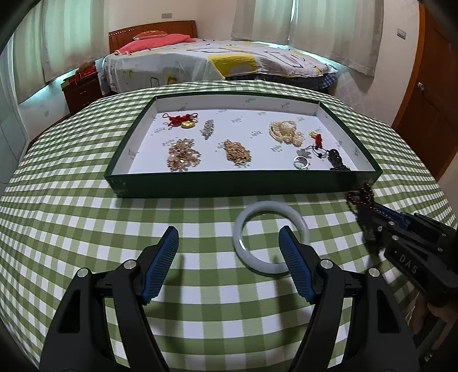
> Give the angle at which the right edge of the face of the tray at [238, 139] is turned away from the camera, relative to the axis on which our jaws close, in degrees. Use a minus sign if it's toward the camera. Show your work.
Normal (right, down, forward): (0.05, -0.65, -0.76)
Line between the fingertips: (1.00, 0.01, 0.01)
Result: 2
